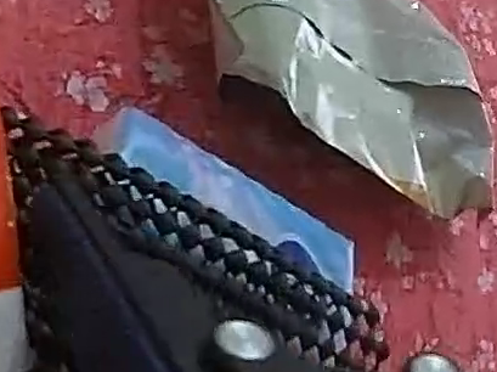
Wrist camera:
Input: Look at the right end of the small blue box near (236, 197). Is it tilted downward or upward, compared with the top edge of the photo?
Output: Downward
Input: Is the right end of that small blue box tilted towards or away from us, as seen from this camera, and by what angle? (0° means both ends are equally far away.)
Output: 22 deg away from us
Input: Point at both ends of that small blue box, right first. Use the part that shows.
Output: (361, 275) and (108, 120)
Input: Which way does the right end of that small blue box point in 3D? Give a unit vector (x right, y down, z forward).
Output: [0.80, 0.47, 0.37]
